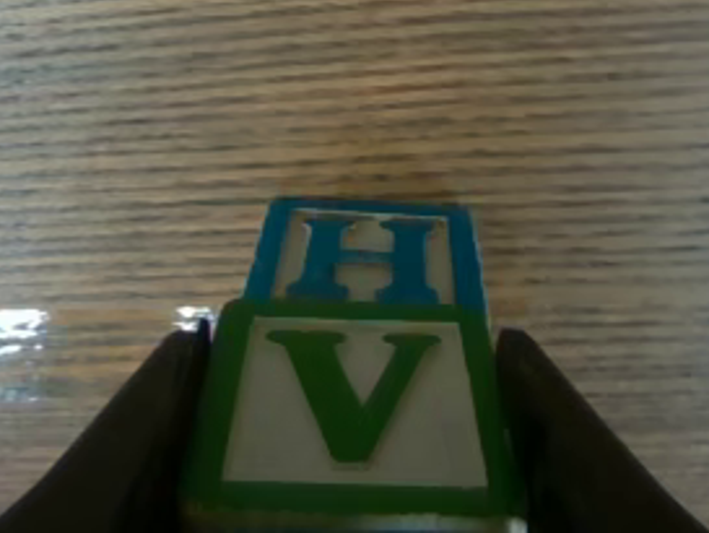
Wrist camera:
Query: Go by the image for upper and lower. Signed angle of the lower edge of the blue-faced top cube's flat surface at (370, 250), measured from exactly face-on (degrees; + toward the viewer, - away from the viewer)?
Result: 57
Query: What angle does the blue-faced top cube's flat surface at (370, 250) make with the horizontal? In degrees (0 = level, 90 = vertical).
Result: 88 degrees
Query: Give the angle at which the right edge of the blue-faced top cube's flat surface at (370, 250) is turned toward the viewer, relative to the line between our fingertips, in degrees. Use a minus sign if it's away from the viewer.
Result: -1
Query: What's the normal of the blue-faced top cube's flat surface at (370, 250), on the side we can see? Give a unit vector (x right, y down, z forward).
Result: [0.03, -0.83, -0.56]
